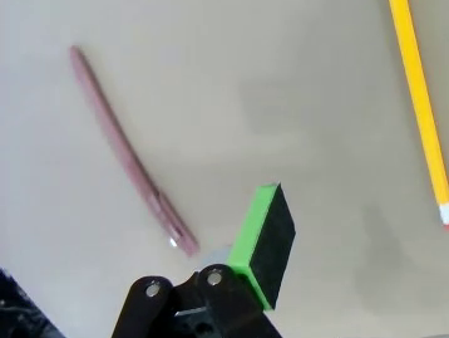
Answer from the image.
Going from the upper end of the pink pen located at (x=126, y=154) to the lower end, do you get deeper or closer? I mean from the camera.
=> Deeper
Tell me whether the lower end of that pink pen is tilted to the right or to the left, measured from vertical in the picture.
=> To the right
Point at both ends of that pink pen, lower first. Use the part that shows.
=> (x=193, y=255) and (x=71, y=47)
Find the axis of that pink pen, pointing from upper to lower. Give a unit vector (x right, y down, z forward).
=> x=0.48, y=0.81, z=0.34
